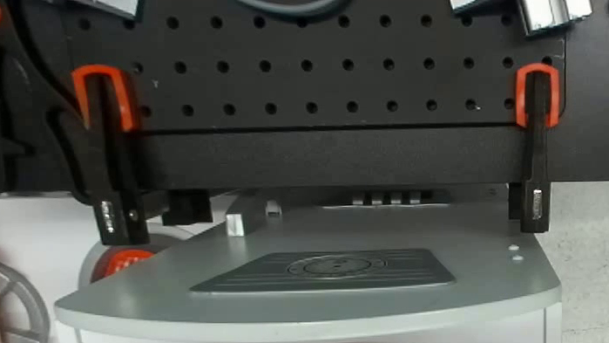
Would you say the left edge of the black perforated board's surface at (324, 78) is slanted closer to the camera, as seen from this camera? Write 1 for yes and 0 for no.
0
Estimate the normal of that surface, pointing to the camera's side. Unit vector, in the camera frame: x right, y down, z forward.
x=-0.25, y=0.09, z=-0.96
